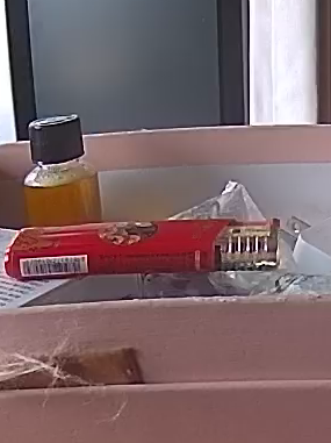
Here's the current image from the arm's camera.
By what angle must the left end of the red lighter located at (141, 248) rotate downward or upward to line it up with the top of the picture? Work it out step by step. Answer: Ends: left (3, 258); right (280, 244)
Result: Turn it 3 deg up.
